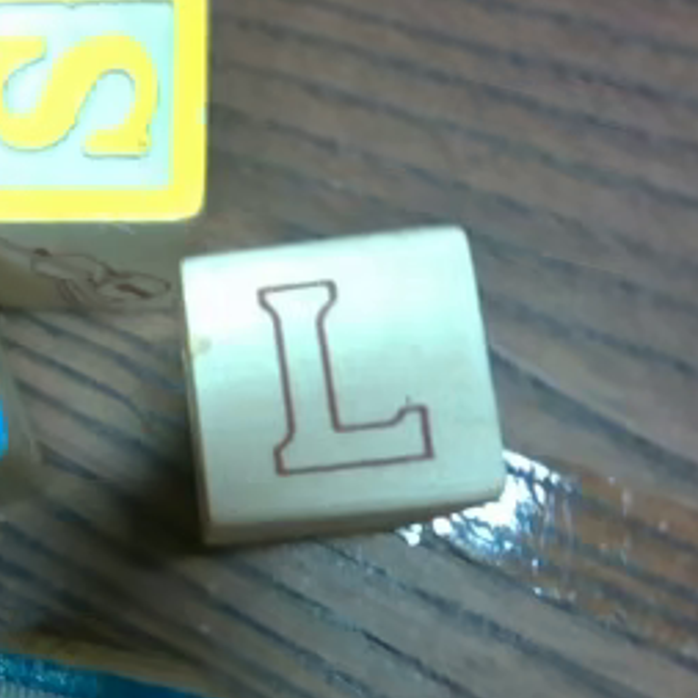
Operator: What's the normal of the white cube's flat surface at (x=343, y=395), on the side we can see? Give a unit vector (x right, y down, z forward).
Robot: x=0.20, y=-0.28, z=-0.94
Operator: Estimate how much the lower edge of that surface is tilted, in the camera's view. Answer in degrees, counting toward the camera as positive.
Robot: 13
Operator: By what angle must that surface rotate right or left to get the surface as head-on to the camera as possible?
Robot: Turn it 12° left
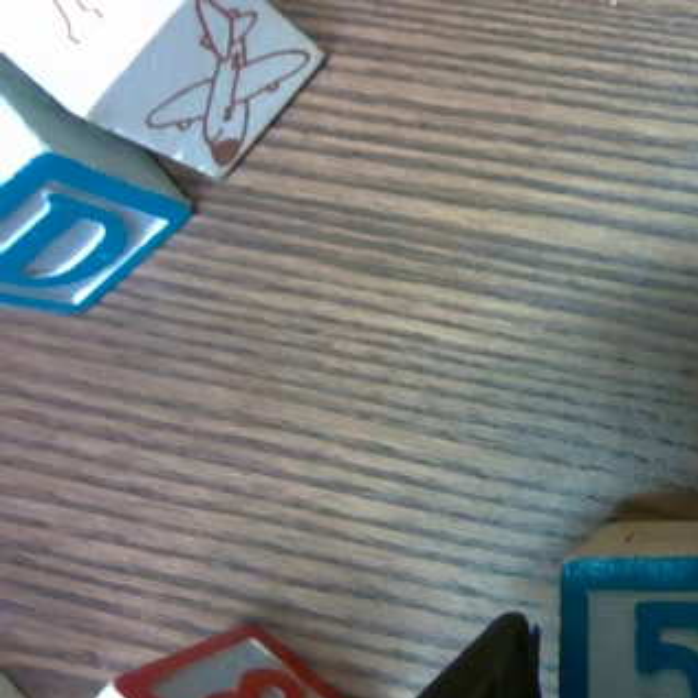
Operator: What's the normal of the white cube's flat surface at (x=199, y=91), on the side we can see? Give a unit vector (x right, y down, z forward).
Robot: x=0.65, y=0.64, z=-0.42
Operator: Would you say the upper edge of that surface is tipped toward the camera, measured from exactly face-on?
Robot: Yes
